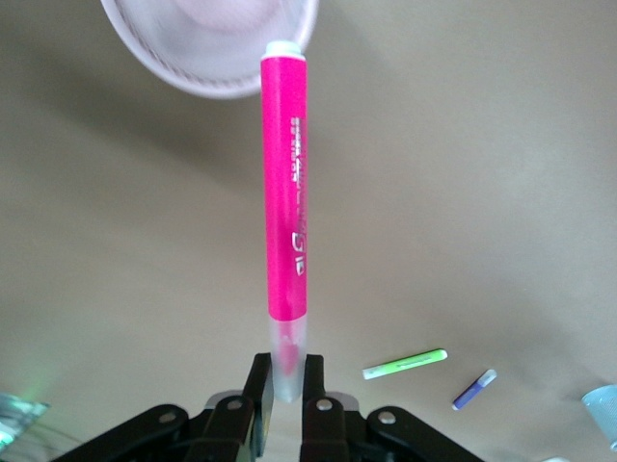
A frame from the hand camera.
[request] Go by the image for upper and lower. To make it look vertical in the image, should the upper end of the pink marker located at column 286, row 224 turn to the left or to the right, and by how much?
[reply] Turn it 1 degree to the right.
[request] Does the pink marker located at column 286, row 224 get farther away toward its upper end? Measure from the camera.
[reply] No.
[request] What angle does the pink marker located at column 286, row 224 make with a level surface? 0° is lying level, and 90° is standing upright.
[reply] 26 degrees.
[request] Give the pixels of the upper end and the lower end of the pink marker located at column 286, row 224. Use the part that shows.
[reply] column 283, row 41 and column 291, row 401
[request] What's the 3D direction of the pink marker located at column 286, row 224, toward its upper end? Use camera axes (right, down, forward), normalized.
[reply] (-0.01, -0.96, -0.26)
